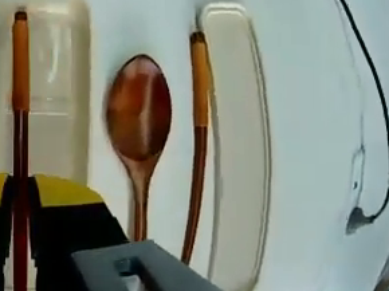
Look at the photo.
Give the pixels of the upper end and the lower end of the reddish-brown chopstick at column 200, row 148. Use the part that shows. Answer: column 196, row 31 and column 183, row 263
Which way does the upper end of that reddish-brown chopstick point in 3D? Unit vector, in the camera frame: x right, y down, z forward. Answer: x=0.00, y=-1.00, z=-0.06
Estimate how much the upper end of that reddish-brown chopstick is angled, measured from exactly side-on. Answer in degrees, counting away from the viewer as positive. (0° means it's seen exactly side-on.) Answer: -5
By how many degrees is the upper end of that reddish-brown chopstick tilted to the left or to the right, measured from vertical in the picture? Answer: 3 degrees right
